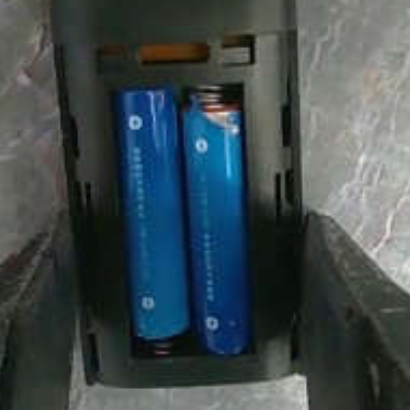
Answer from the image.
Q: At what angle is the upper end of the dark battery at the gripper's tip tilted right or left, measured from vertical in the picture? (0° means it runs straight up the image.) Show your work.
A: Ends: upper (x=216, y=87); lower (x=220, y=355)
Result: left by 1°
